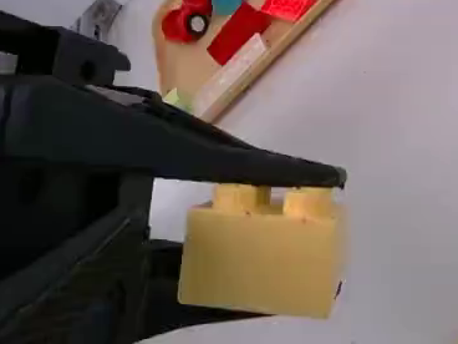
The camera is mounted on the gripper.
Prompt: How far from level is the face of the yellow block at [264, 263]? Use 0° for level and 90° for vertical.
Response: 38°

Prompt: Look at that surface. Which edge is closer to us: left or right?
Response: right

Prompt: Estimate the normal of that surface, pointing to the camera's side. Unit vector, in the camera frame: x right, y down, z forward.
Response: [-0.32, 0.03, -0.95]

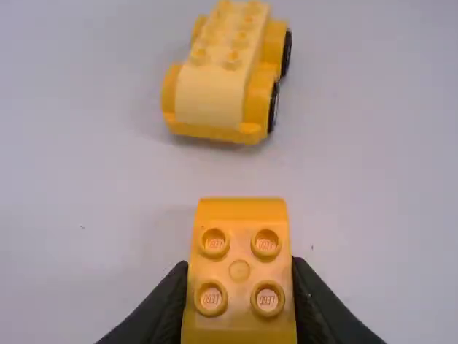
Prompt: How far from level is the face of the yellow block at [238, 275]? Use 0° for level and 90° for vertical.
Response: 4°

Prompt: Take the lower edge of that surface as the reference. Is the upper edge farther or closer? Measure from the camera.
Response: farther

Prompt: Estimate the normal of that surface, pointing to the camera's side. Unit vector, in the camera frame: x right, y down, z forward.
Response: [-0.07, -0.48, -0.87]

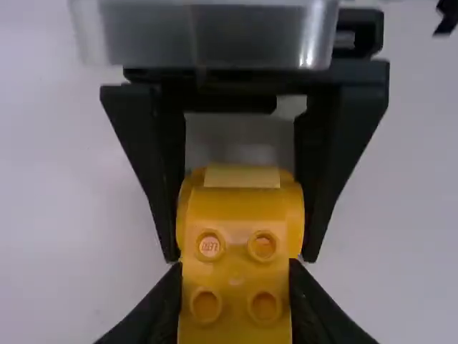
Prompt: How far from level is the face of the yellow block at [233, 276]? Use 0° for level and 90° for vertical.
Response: 2°

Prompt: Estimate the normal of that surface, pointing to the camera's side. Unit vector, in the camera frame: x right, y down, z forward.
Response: [-0.04, -0.40, -0.92]

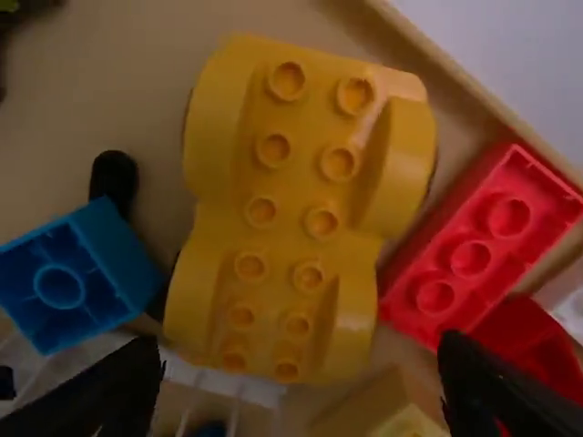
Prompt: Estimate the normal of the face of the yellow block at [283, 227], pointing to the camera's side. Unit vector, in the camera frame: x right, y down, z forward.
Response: [0.00, 0.30, -0.95]

